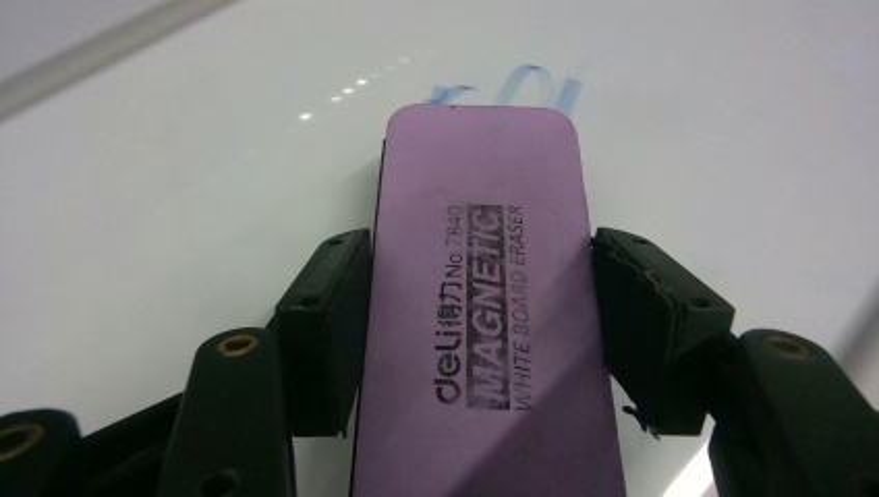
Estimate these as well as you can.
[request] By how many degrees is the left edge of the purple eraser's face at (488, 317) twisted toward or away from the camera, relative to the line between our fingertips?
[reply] toward the camera by 1°
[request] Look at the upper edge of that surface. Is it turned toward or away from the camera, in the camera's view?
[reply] away from the camera
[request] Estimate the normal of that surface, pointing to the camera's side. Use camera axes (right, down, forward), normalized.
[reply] x=0.01, y=-0.42, z=-0.91
